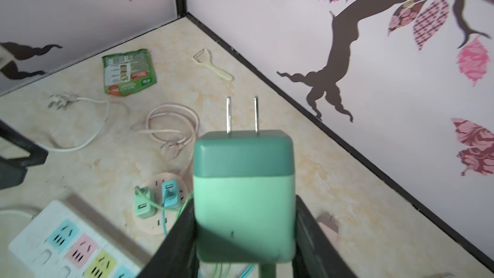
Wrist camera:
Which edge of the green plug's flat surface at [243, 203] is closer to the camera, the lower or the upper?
The upper edge
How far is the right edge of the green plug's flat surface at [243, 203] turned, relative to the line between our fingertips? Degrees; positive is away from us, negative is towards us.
-2
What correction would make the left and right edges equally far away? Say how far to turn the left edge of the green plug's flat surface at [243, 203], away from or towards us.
Turn it 2 degrees towards us
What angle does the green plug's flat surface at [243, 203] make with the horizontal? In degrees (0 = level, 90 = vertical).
37 degrees
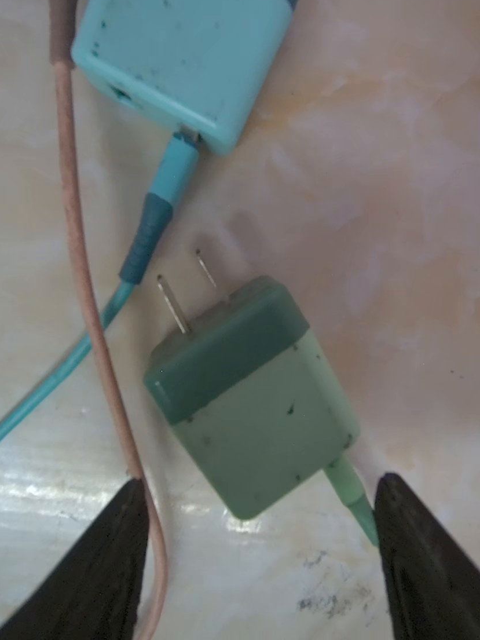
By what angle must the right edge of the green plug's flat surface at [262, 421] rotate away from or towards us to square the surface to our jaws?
Turn it 9 degrees towards us
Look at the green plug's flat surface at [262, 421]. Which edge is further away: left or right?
The right edge
